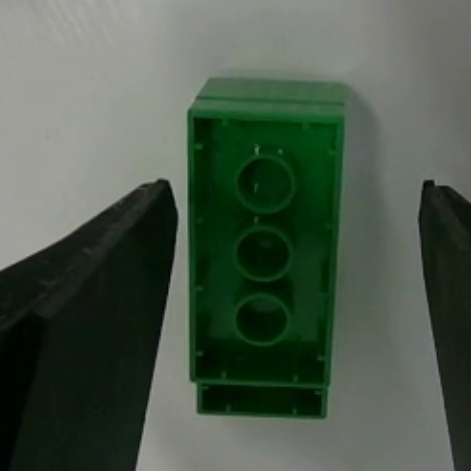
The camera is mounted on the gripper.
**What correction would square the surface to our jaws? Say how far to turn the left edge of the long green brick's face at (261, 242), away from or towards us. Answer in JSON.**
{"turn": "towards", "degrees": 1}

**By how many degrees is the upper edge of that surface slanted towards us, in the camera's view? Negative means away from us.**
27

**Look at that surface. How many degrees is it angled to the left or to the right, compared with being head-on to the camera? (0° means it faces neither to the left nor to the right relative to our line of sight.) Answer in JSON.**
{"direction": "left", "degrees": 6}

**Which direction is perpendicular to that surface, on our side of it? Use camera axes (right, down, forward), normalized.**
(-0.13, 0.44, -0.89)

